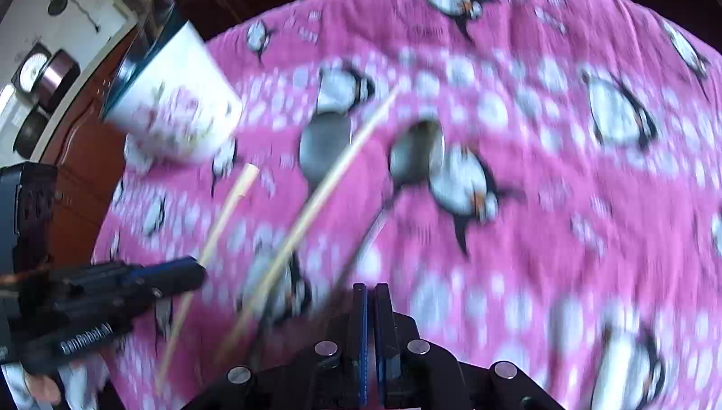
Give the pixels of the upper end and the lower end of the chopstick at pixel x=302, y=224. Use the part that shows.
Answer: x=398, y=86 and x=218, y=368
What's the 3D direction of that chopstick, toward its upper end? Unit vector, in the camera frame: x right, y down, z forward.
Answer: (0.52, -0.83, 0.21)
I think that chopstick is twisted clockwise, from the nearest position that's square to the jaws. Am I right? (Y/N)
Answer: Y
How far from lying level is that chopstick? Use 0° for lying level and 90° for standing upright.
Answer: 1°
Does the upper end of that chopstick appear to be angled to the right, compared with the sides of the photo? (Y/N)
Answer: Y
